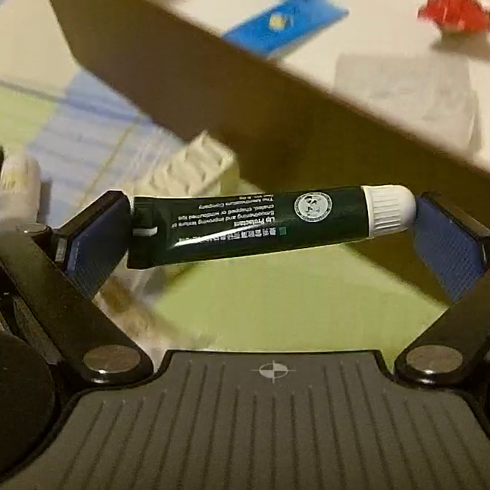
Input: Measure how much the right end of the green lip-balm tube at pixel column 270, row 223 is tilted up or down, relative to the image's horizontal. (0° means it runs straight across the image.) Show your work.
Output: Ends: right column 415, row 204; left column 124, row 235
Result: up by 6 degrees
